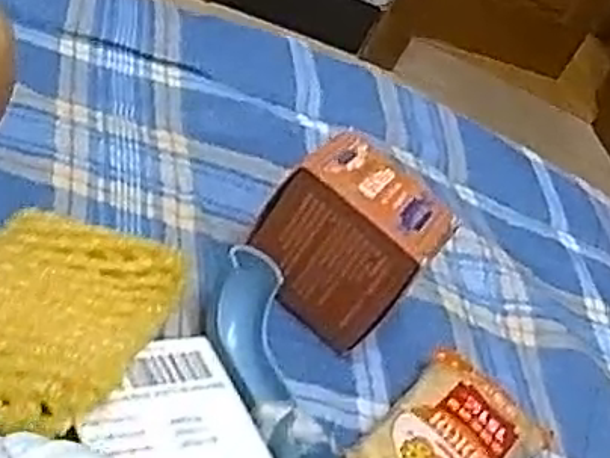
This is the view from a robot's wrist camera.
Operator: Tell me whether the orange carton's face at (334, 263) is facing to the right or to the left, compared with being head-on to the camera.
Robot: To the left
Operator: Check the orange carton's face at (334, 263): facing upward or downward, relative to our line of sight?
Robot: Downward
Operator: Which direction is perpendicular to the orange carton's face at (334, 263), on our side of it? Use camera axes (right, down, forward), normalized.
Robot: [-0.39, 0.33, -0.86]
